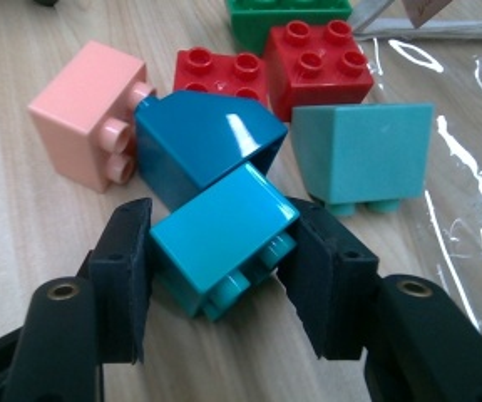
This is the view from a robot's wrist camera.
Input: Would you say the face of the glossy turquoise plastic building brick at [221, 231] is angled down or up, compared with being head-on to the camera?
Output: up
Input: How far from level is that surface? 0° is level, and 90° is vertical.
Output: 6°
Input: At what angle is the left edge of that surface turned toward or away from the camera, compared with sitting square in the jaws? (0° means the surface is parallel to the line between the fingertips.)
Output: toward the camera by 2°
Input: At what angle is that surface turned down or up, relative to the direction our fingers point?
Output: up by 38°
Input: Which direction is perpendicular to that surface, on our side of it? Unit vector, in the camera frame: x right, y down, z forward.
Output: (0.18, -0.35, -0.92)
